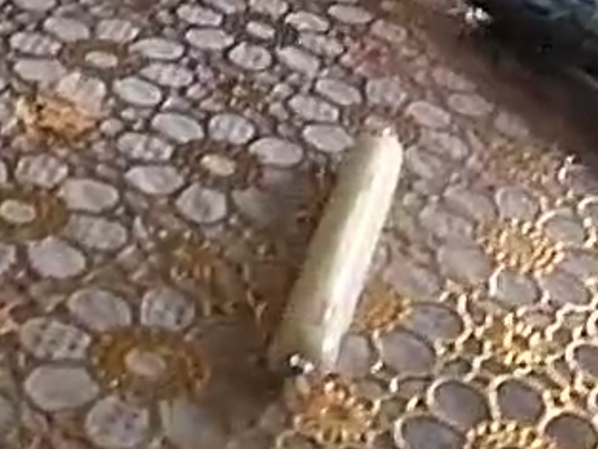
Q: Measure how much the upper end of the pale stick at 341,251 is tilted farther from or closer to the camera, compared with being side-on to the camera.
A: 57 degrees farther from the camera.
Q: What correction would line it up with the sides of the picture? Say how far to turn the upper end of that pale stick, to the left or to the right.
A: Turn it 19 degrees to the left.
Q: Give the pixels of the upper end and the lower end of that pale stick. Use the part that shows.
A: 383,124 and 295,377
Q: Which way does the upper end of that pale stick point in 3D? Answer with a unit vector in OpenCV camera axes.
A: [0.21, -0.51, 0.84]
